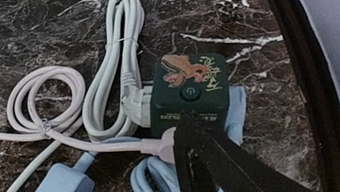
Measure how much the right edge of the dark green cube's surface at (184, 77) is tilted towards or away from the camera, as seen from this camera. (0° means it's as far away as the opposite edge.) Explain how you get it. Normal (right, down, forward): x=-0.01, y=-0.62, z=-0.78
Result: 1° away from the camera
